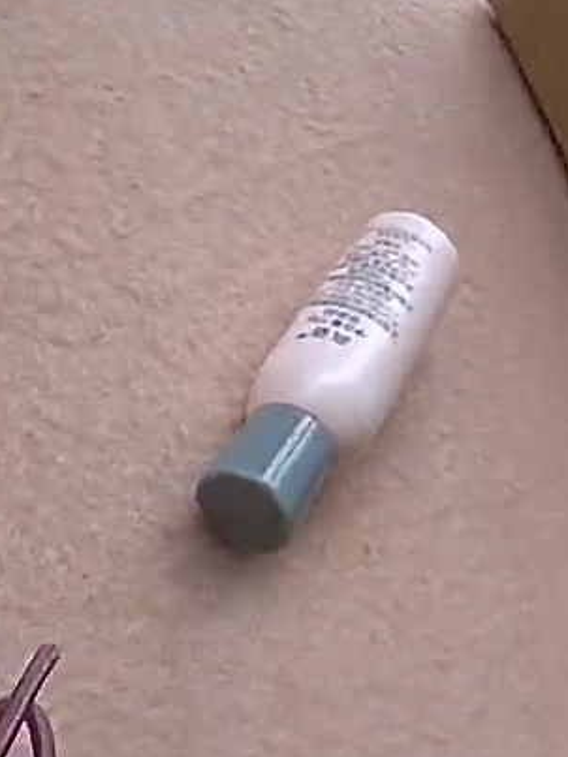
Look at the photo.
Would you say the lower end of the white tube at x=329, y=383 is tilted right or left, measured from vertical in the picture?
Left
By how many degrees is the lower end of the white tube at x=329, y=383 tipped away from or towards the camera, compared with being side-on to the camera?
44 deg towards
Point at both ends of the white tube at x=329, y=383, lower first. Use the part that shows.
x=222, y=541 and x=431, y=222
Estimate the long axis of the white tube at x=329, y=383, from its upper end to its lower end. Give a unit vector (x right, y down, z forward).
x=-0.44, y=0.61, z=-0.66
